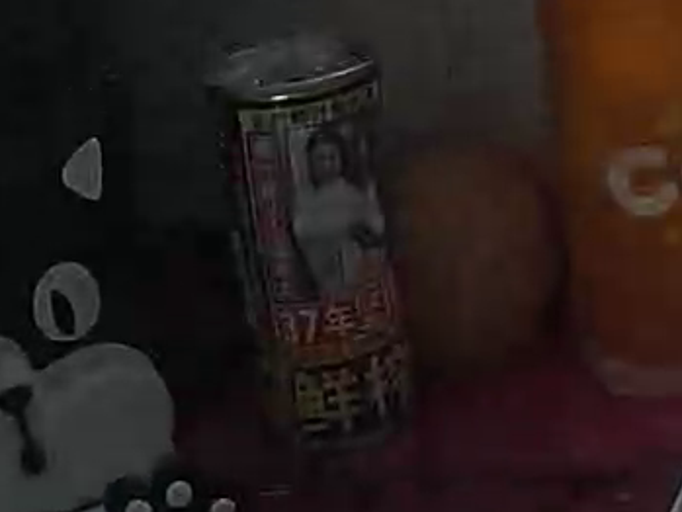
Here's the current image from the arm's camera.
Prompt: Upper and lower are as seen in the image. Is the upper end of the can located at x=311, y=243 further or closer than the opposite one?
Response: Closer

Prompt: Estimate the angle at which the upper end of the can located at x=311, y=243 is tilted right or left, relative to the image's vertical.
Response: 8° left

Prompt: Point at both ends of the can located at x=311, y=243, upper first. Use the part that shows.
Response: x=289, y=37 and x=346, y=447

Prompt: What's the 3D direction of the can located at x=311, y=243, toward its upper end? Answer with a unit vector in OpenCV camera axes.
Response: (-0.14, -0.92, -0.37)

